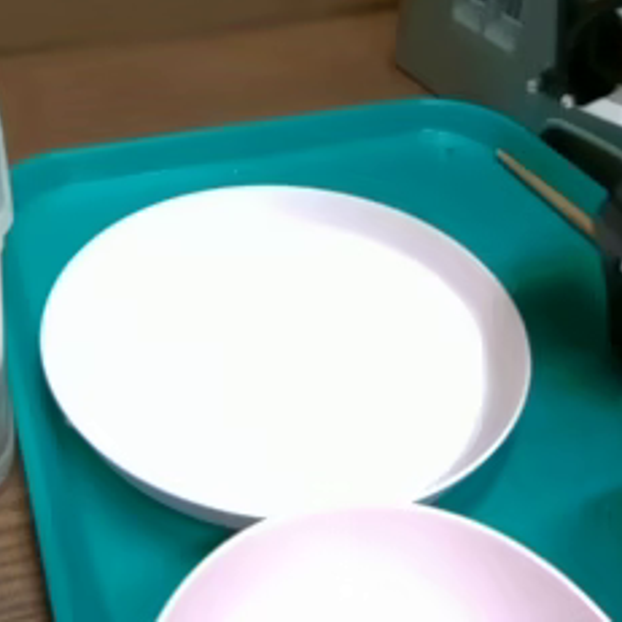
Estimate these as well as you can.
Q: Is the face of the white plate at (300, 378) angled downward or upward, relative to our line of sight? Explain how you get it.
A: Normal (right, down, forward): [0.08, -0.75, -0.65]
Result: Up.
